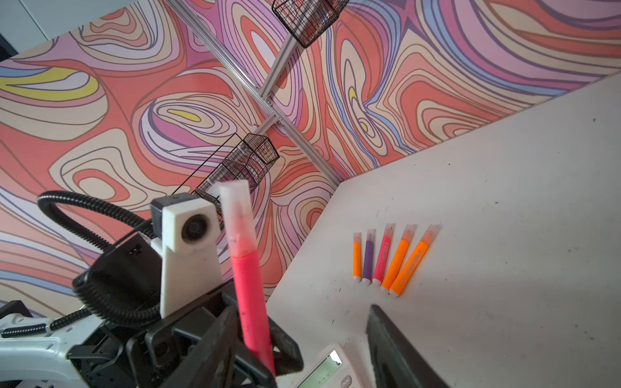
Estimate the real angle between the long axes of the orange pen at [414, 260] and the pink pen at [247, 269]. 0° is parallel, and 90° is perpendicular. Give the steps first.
Ends: upper [437, 223]; lower [392, 295]
Axis, lower to upper (right, down, forward): (0.63, -0.73, 0.26)
Other ends: upper [233, 180]; lower [264, 379]
Other axis, lower to upper: (-0.11, -0.98, -0.17)
Result: 53°
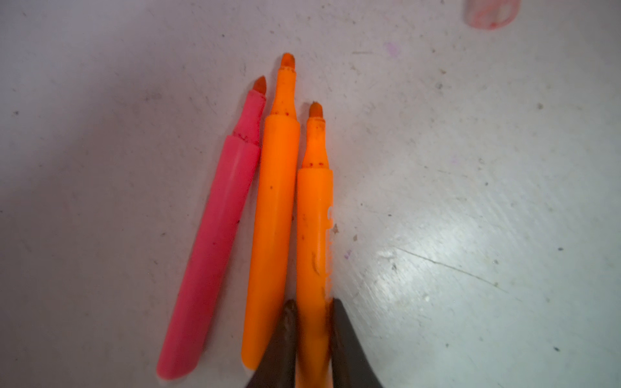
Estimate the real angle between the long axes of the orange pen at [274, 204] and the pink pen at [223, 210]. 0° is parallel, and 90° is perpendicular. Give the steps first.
Ends: upper [288, 53]; lower [260, 369]
Axis, lower to upper (right, down, forward): (0.10, -1.00, -0.02)
Other ends: upper [263, 76]; lower [172, 380]
Other axis, lower to upper: (0.31, -0.95, -0.02)
Result: 12°
